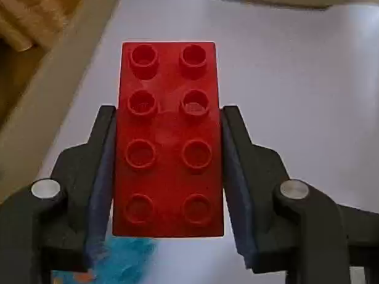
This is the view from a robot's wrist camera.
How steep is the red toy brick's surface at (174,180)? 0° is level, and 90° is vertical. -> 23°.
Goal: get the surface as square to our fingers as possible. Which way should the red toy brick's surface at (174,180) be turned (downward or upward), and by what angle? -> Turn it downward by 43°.
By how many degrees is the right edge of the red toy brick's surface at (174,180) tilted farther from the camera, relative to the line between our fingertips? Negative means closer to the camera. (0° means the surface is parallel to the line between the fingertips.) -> -3
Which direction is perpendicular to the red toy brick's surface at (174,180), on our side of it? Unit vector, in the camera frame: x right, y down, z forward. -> [0.01, -0.16, -0.99]
